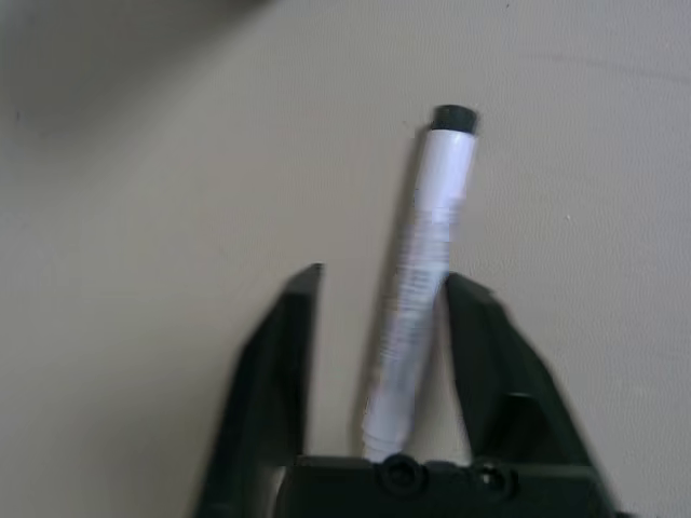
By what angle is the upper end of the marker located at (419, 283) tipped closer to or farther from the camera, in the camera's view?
closer to the camera by 6 degrees

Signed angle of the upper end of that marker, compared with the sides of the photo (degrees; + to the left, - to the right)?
-12

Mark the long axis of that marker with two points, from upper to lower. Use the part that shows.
(457, 106) and (378, 463)

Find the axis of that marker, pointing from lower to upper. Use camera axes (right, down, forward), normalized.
[0.20, -0.98, -0.07]

